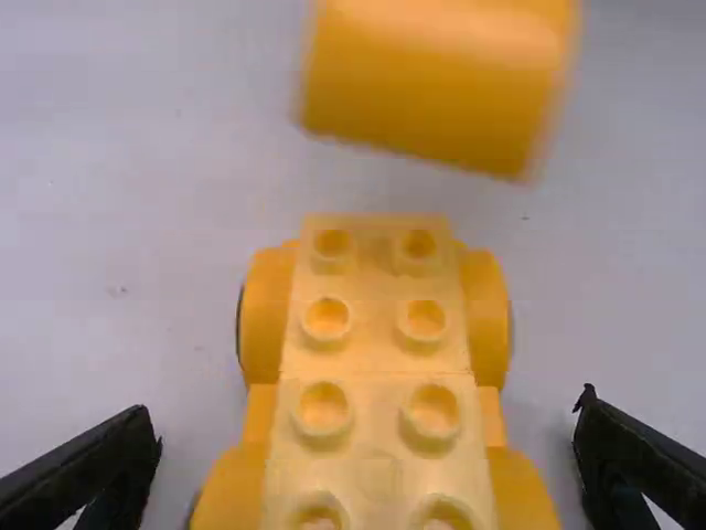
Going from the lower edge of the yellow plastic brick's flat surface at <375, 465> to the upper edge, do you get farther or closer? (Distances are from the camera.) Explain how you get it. Normal (right, down, forward): (0.01, -0.66, -0.76)
Result: Farther.
